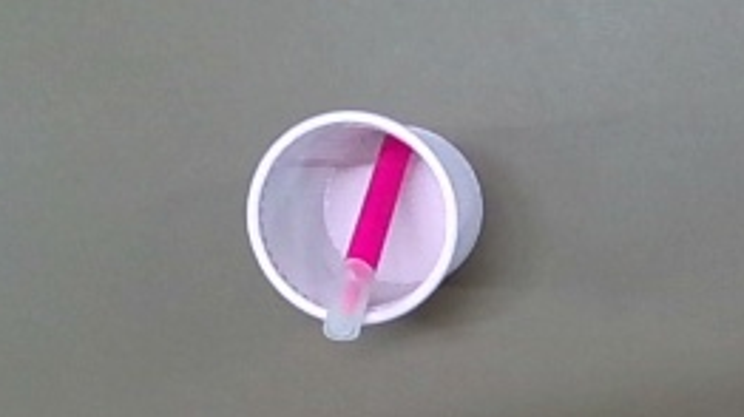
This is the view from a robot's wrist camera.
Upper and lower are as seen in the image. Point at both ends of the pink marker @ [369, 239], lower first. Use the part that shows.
[339, 340] and [400, 137]

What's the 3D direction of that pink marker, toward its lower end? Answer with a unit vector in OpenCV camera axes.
(-0.21, 0.68, -0.71)

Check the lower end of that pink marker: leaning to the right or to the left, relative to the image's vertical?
To the left

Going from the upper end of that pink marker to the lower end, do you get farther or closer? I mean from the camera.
Closer

